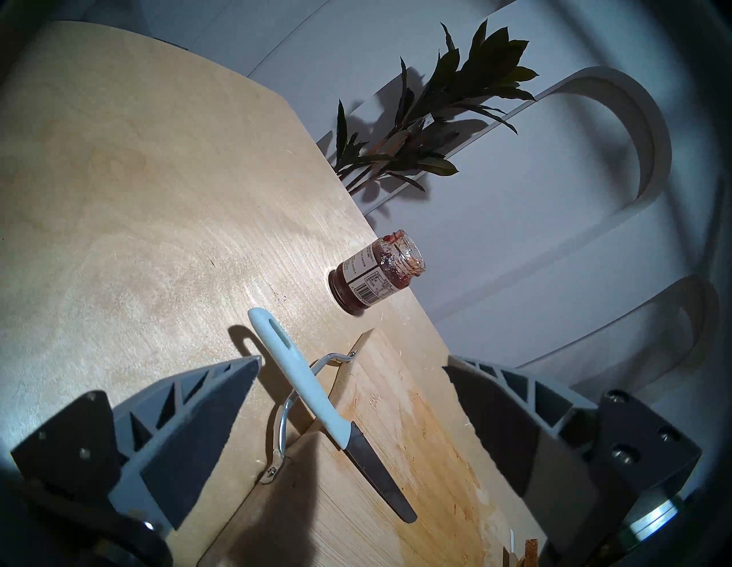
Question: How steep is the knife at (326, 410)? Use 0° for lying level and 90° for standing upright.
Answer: 4 degrees

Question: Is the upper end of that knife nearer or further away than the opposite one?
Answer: nearer

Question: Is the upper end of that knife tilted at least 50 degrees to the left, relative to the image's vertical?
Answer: no

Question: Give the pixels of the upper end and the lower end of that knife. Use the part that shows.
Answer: (252, 308) and (416, 519)

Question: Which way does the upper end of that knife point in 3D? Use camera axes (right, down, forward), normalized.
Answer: (-0.51, -0.84, -0.20)

